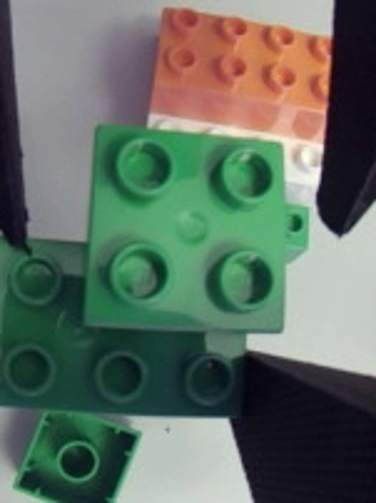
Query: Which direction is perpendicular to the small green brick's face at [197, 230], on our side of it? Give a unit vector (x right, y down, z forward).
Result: x=0.18, y=-0.18, z=-0.97
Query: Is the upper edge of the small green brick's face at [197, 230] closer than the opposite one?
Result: No.
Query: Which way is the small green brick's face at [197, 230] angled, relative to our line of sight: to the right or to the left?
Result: Right.
